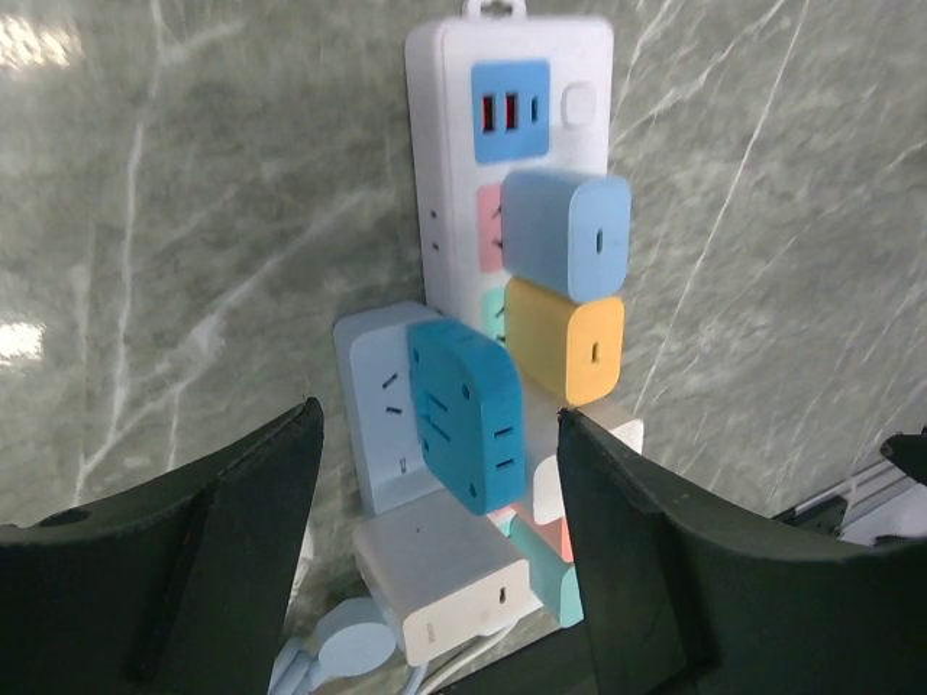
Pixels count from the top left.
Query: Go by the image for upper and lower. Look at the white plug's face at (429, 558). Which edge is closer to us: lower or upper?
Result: lower
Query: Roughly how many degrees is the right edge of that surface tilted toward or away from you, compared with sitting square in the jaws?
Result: 6 deg toward
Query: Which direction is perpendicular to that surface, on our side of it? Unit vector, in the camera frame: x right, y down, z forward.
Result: (-0.09, -0.89, -0.45)
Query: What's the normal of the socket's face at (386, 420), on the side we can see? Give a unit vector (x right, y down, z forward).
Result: (0.44, 0.34, -0.83)
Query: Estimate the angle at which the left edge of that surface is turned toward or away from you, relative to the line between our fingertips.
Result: 26 deg toward
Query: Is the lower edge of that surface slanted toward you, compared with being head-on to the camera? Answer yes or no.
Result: no
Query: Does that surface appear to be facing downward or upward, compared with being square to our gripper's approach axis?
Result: up
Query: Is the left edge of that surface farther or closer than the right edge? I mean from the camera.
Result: closer
